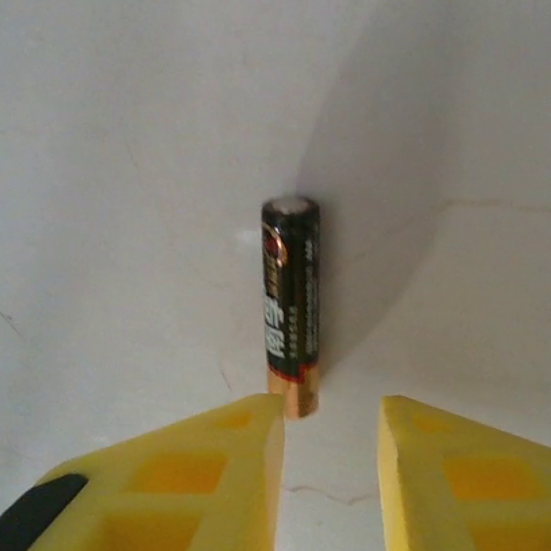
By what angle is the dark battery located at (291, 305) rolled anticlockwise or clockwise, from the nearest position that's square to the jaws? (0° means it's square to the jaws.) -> 0°.
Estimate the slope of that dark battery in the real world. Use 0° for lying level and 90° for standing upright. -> 3°.
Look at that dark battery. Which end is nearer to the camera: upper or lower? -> The upper end.
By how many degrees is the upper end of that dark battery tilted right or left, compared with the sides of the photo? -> Left by 2°.
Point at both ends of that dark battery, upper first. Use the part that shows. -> (288, 196) and (294, 419)
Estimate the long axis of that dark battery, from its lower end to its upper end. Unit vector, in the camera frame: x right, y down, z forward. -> [-0.04, -0.87, -0.50]
